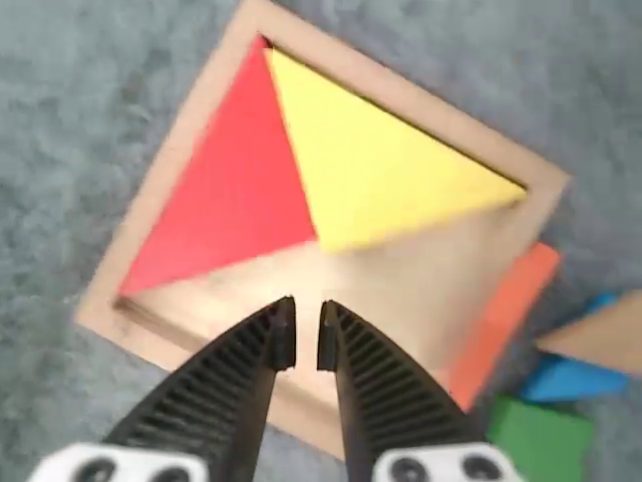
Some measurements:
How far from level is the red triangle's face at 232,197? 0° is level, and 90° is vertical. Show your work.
Normal (right, down, forward): x=-0.01, y=0.11, z=-0.99
Up: x=0.00, y=0.09, z=-1.00
Result: 1 deg
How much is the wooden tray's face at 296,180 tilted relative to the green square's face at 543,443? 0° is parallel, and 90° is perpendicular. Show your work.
Normal (right, down, forward): x=-0.03, y=0.09, z=-1.00
Other normal: x=0.10, y=0.07, z=-0.99
Result: 7 deg
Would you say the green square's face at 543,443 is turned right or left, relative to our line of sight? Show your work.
Normal (right, down, forward): x=0.10, y=0.07, z=-0.99
Result: right
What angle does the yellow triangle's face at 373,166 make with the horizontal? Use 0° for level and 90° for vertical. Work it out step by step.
Normal (right, down, forward): x=-0.04, y=0.08, z=-1.00
Up: x=0.00, y=0.09, z=-1.00
Result: 3 deg
